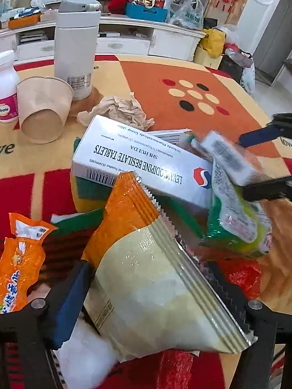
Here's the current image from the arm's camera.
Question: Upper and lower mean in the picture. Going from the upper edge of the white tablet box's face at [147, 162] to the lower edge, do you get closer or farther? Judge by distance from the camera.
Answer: closer

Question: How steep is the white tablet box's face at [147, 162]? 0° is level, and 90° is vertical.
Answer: 15°

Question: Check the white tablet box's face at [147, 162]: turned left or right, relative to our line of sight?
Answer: right

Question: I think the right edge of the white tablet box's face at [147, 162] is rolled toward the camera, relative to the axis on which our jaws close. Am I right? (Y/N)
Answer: N

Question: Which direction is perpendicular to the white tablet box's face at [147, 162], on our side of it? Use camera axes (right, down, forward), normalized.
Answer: [0.35, -0.35, -0.87]

